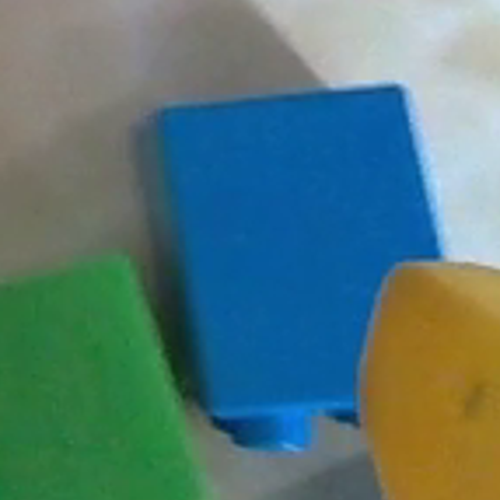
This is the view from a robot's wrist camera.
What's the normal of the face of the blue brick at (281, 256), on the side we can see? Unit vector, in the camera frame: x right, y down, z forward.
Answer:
[0.20, -0.02, -0.98]
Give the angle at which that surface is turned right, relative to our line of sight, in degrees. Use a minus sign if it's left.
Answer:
12
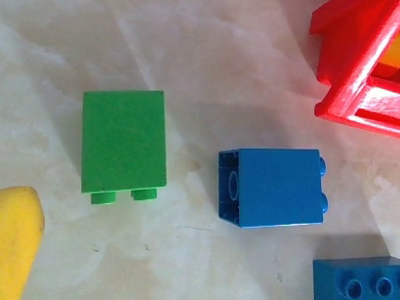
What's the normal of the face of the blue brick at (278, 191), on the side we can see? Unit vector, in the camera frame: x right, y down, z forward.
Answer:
[0.22, -0.05, -0.97]
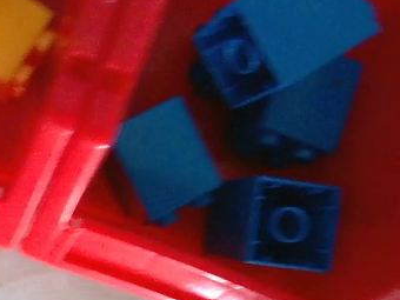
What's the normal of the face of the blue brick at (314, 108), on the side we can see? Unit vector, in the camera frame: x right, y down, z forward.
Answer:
[0.41, -0.14, -0.90]
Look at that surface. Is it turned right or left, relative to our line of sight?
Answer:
Right
